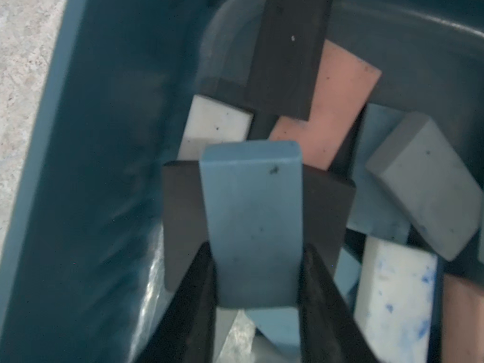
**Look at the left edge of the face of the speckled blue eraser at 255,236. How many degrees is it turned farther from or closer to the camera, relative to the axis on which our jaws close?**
0°

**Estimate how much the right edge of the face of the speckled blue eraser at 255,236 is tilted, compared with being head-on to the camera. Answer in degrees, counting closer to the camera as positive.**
2

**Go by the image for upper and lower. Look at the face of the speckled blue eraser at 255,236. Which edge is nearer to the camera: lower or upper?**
Upper

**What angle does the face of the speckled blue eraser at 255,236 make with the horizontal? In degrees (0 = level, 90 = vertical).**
21°

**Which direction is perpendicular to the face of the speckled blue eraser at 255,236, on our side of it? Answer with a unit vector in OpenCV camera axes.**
(-0.06, 0.57, -0.82)

